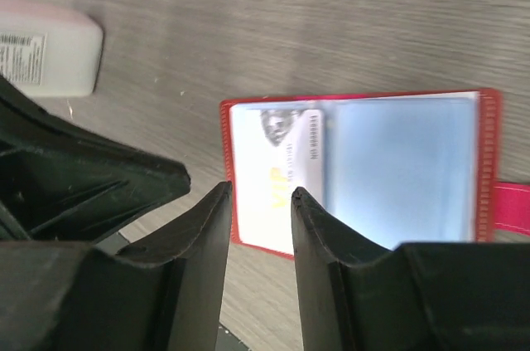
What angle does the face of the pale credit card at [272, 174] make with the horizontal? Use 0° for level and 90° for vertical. 1°
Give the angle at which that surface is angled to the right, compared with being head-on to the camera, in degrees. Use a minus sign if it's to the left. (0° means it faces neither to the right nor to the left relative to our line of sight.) -37
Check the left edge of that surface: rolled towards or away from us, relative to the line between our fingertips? Away
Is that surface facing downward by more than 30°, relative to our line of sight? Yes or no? No
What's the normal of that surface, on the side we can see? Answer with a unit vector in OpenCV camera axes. (-0.60, 0.21, -0.77)
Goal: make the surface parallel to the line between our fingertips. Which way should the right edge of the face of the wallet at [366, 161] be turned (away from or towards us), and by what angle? Turn it away from us by 36°
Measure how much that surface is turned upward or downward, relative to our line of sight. Down by 10°
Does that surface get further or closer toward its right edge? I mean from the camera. Closer
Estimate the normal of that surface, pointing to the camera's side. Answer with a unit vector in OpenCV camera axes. (-0.59, 0.20, -0.78)
